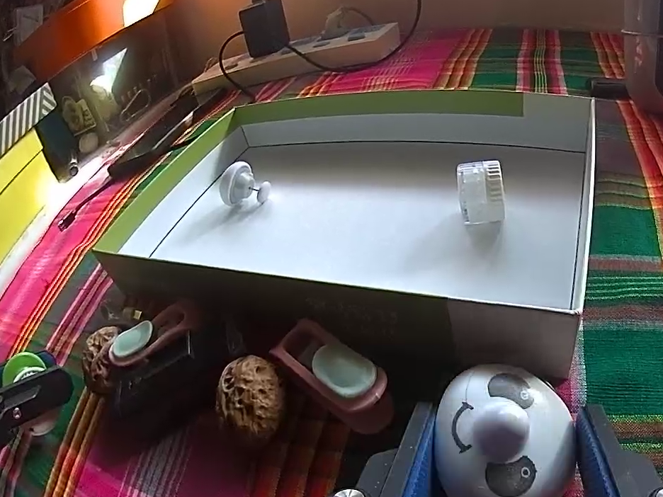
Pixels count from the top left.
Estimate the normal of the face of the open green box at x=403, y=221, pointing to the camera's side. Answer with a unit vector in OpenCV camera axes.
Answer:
[-0.31, -0.71, -0.63]
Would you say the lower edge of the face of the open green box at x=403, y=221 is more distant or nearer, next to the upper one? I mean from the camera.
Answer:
nearer
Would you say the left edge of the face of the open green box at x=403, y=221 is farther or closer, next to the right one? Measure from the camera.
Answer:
farther
